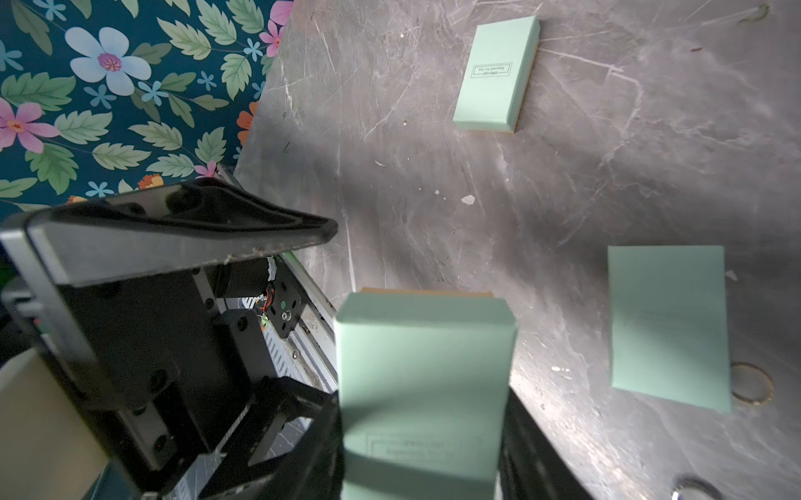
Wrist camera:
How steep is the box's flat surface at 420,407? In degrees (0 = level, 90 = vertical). 38 degrees
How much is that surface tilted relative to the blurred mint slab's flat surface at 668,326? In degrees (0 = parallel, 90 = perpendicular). 38 degrees
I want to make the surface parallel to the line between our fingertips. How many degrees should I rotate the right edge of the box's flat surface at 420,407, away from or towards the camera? Turn it 1 degree away from the camera
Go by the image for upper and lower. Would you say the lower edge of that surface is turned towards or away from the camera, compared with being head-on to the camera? Away from the camera
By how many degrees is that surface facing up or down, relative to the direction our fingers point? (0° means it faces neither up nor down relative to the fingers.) 14 degrees up
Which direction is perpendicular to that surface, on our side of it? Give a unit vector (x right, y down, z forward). (-0.06, 0.24, -0.97)
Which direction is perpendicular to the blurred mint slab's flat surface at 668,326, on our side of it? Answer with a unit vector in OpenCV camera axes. (-0.60, -0.09, -0.80)
